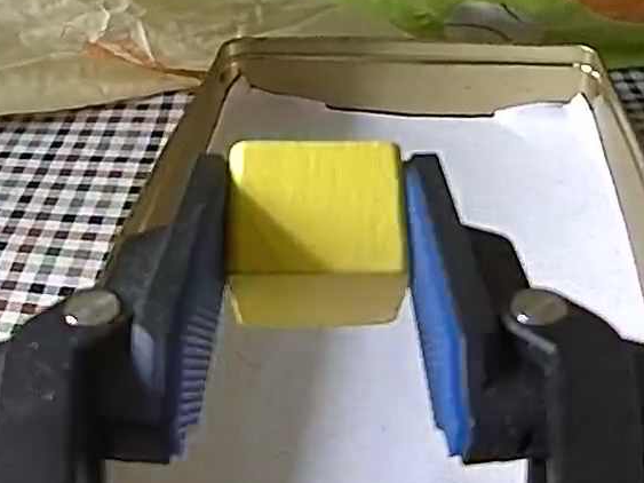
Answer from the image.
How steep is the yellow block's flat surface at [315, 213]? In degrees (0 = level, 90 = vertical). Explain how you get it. Normal (right, down, forward): x=0.00, y=-0.20, z=-0.98
Up: x=-0.04, y=-0.72, z=-0.69
Result: 35 degrees
